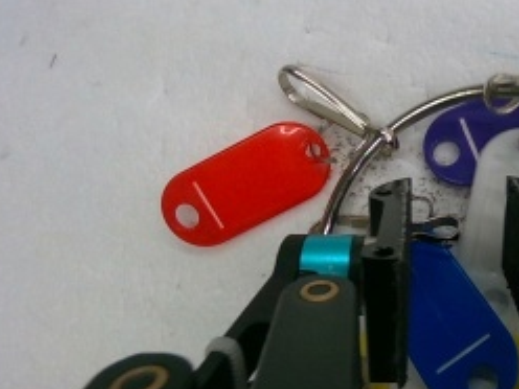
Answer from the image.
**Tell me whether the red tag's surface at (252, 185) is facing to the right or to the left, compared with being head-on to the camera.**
To the left

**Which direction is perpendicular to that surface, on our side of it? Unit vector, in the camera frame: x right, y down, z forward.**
[-0.30, 0.16, -0.94]

